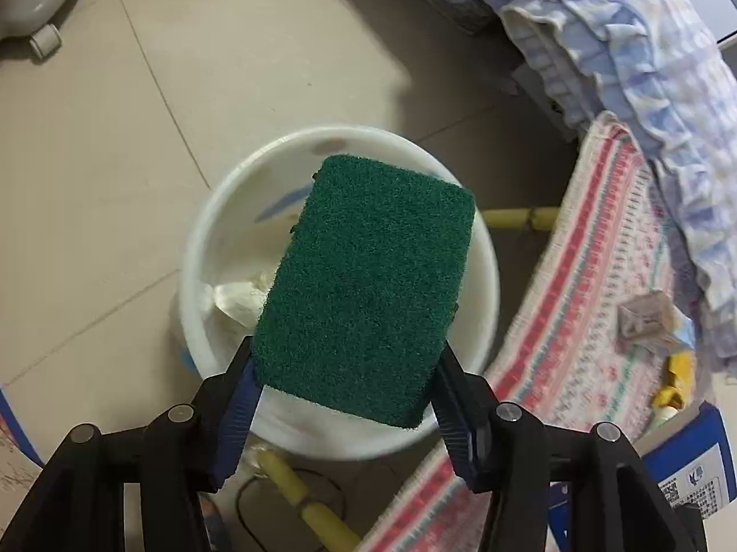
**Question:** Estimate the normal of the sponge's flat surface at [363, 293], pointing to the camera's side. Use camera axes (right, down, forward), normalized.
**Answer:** x=0.03, y=-0.22, z=-0.98

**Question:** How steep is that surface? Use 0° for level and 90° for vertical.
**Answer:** 22°

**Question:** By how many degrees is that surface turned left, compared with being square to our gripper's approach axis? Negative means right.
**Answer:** 3

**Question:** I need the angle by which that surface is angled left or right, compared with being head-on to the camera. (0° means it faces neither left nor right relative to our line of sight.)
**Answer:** Right by 1°

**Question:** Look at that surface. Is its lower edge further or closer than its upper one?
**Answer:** Closer

